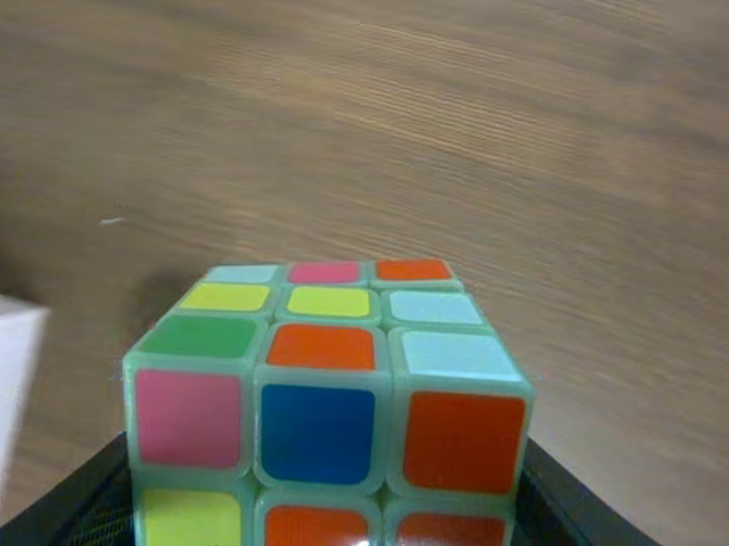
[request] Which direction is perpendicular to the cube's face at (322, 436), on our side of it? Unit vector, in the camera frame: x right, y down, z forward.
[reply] [0.03, 0.28, -0.96]
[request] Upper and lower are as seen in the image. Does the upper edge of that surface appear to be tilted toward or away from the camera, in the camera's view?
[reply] Toward.
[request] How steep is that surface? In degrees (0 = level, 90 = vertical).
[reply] 16°.
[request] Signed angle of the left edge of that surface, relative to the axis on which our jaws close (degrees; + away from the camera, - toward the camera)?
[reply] 4
